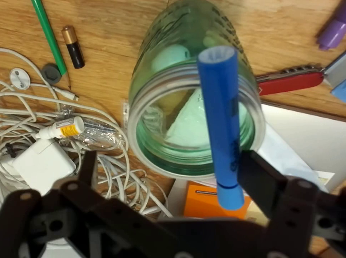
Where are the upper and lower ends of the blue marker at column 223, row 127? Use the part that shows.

column 216, row 46 and column 230, row 209

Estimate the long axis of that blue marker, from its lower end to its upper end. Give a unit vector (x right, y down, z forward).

(-0.17, -0.75, -0.64)

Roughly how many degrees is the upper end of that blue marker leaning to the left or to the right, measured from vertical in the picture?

Left by 5°

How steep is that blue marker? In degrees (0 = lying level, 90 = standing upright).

6°

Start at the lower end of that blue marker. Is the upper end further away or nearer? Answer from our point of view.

Nearer

